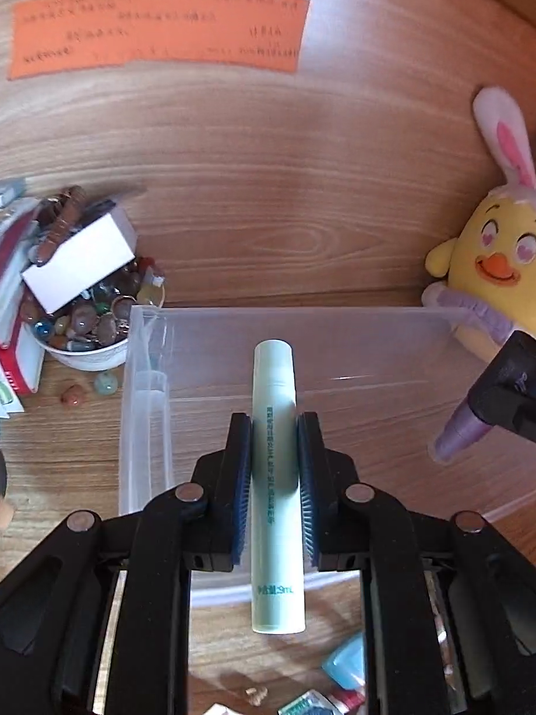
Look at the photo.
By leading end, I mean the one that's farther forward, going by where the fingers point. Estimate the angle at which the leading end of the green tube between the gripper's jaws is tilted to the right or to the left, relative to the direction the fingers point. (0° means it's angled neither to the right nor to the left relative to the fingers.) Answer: 0 degrees
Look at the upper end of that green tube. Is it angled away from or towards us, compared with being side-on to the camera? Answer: Away
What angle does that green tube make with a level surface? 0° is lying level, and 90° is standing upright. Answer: 6 degrees
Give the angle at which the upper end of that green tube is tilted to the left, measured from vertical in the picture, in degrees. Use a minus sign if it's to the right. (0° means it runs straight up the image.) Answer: 0
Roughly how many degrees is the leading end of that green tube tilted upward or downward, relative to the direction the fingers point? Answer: 35 degrees up
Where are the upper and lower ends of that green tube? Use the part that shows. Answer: <275, 340> and <276, 633>
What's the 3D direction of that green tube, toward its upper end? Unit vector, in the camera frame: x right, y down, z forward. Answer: (0.01, -0.81, 0.59)
